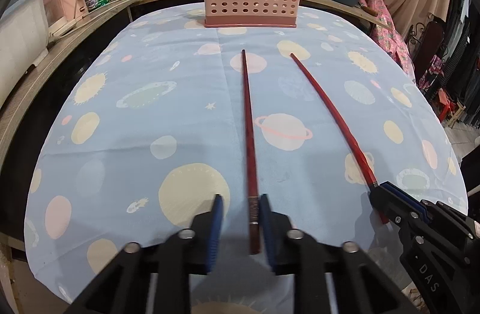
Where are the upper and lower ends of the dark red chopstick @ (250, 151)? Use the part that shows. (243, 49) and (255, 254)
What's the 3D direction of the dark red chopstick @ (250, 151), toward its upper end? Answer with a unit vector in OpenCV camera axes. (-0.02, -0.88, 0.48)
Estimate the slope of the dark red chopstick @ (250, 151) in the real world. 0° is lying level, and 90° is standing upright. 0 degrees
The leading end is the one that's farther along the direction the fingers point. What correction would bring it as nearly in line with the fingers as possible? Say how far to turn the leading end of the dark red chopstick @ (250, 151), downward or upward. turn it down by 44 degrees
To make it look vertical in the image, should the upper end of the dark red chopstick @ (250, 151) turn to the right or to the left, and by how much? turn it right by 3 degrees
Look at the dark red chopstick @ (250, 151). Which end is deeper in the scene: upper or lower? upper
